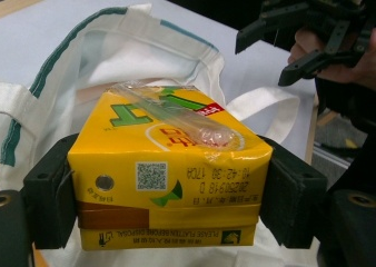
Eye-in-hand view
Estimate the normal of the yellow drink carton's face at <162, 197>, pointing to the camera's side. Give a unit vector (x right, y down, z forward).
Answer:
(0.17, 0.38, -0.91)
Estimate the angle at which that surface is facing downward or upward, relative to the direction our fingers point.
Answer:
downward by 5 degrees
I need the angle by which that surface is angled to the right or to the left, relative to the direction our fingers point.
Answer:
0 degrees
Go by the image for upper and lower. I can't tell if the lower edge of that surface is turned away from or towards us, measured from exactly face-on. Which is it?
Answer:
away from us
